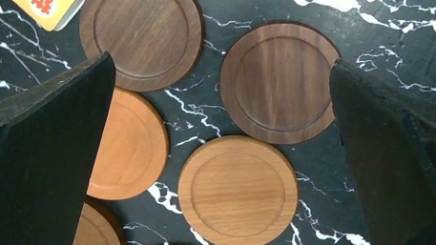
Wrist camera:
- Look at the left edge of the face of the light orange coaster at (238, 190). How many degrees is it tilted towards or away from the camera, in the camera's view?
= Away from the camera by 2 degrees
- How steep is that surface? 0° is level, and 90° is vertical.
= 1 degree
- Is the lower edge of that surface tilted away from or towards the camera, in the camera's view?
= Away from the camera
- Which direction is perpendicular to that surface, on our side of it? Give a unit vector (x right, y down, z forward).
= [-0.08, 0.40, -0.91]
